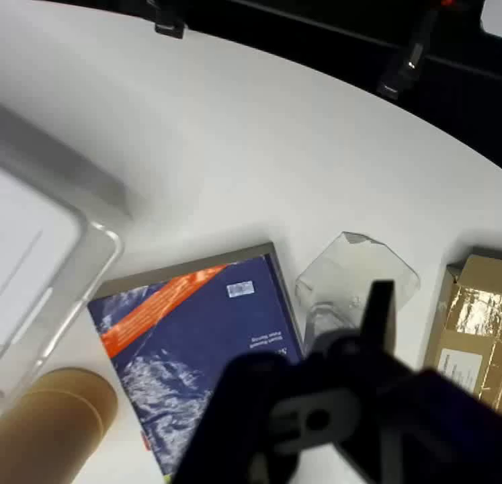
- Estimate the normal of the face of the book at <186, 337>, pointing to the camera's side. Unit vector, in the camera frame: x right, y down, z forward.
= [-0.10, 0.24, -0.97]
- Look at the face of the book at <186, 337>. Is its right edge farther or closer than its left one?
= closer
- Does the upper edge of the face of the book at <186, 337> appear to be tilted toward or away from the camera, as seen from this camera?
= toward
